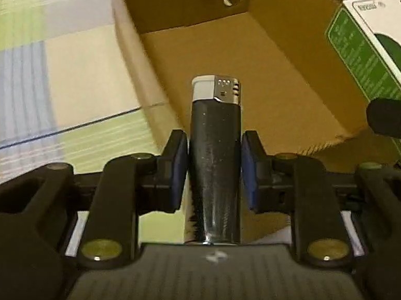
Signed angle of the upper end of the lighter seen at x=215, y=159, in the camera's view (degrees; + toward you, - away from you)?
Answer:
-28
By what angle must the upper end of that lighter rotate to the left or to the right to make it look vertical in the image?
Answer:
turn it 1 deg left
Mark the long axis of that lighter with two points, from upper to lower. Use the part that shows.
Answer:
x=216, y=74 and x=214, y=244
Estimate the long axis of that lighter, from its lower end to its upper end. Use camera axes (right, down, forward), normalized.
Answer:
(0.03, -0.88, 0.47)
